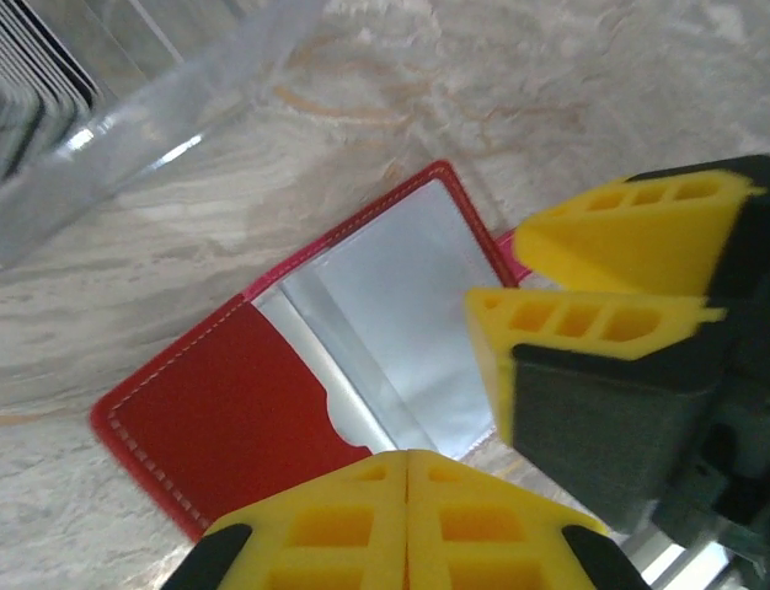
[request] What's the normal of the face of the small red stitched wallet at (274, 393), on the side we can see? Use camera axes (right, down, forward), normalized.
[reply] [0.39, -0.10, -0.92]
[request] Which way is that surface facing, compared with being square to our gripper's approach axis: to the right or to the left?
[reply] to the right
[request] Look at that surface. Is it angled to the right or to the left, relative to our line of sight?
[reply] to the right
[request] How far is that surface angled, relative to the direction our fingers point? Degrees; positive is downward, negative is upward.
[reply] -31
